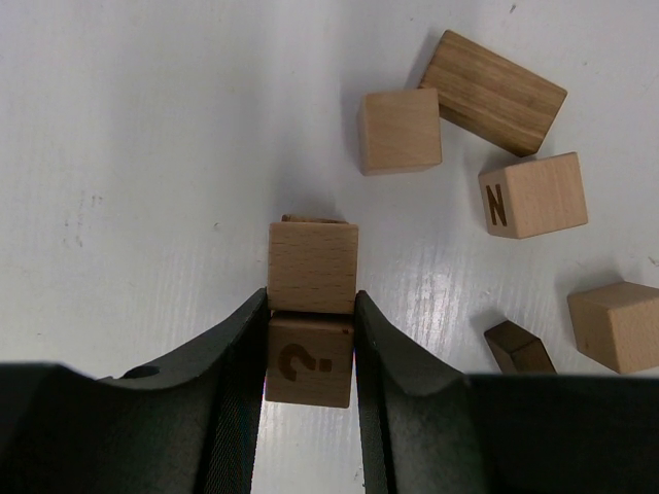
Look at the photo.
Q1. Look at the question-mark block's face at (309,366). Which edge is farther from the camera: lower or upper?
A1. the lower edge

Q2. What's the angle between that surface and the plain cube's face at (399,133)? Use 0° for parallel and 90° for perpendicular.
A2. 4 degrees

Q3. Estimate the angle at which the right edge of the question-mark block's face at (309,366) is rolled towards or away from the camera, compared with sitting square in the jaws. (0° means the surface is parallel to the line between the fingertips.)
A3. 4 degrees towards the camera

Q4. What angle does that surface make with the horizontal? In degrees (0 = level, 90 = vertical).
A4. 5 degrees

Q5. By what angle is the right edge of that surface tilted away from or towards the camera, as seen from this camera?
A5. 8 degrees towards the camera

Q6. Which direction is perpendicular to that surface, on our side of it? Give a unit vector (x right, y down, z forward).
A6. [-0.08, 0.09, -0.99]

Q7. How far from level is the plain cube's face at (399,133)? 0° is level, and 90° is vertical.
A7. 1 degree

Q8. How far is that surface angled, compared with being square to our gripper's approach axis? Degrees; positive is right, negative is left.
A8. 0

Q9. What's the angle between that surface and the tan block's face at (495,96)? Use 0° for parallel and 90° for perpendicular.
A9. 1 degree

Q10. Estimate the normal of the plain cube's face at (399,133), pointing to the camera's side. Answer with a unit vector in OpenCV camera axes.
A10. [-0.01, 0.08, -1.00]

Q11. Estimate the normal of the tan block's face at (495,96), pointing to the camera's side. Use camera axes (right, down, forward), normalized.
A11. [0.00, 0.10, -0.99]

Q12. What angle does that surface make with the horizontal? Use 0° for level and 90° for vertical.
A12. 1 degree

